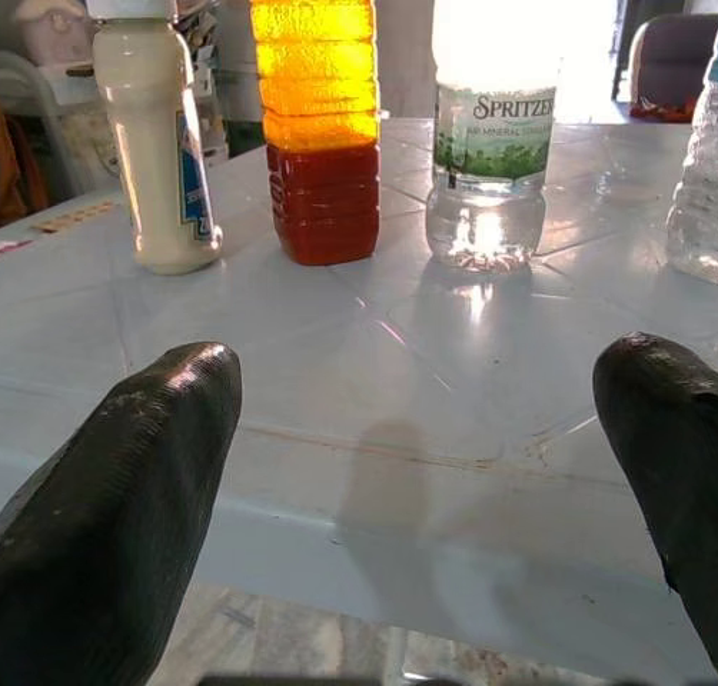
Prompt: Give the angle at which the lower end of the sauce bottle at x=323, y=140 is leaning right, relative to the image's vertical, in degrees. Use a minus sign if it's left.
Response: 2

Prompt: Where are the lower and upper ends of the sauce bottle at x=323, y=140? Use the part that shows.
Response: x=327, y=263 and x=318, y=0

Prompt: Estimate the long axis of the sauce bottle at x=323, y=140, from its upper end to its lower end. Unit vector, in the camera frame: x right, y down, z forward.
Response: x=0.01, y=0.90, z=0.44

